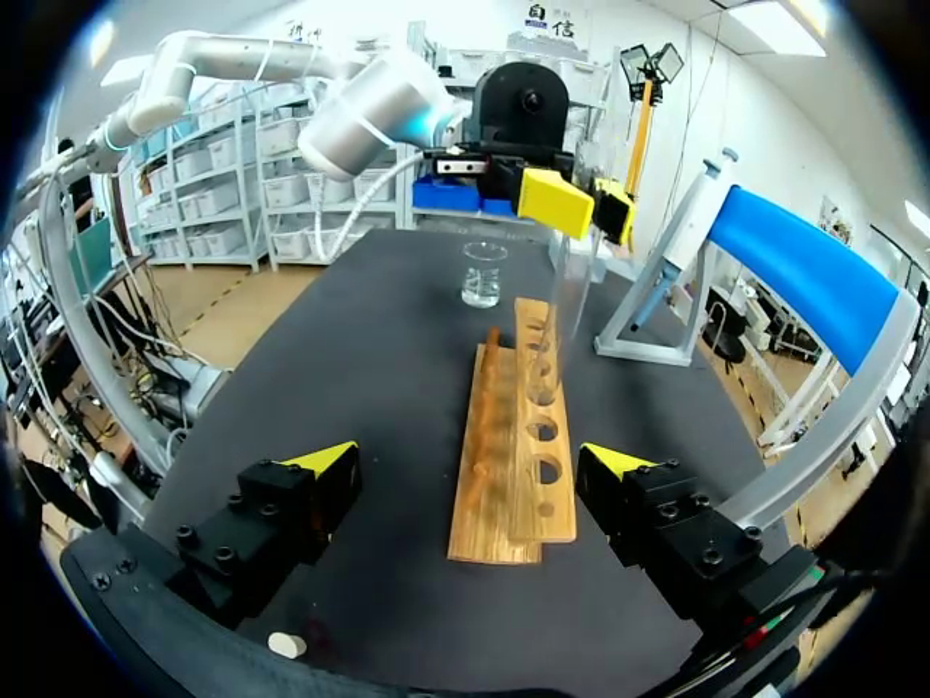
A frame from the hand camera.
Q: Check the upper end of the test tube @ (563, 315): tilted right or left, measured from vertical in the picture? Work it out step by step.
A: Ends: upper (585, 225); lower (535, 404)
Result: right
